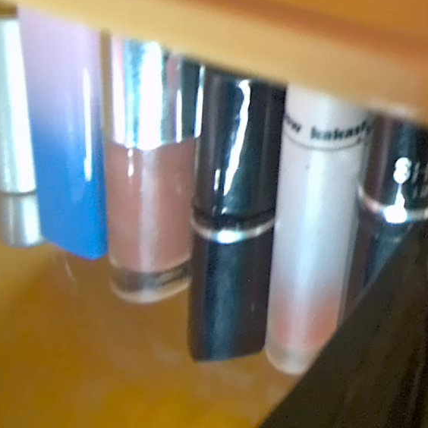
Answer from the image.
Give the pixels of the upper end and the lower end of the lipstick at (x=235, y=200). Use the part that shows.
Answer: (x=241, y=64) and (x=227, y=361)
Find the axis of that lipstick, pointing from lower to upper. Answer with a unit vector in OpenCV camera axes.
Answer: [-0.06, -0.79, -0.61]
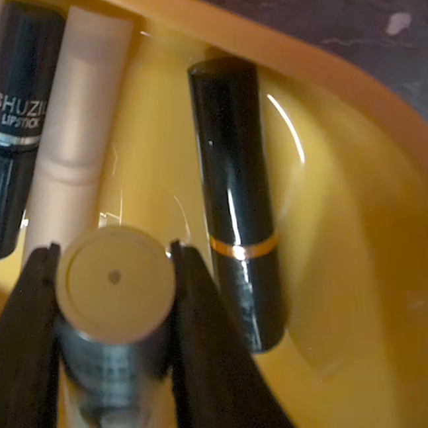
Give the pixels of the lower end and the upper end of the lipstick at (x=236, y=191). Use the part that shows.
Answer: (x=257, y=352) and (x=219, y=58)
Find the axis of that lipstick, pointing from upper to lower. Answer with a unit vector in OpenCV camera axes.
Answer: [0.09, 0.88, 0.47]
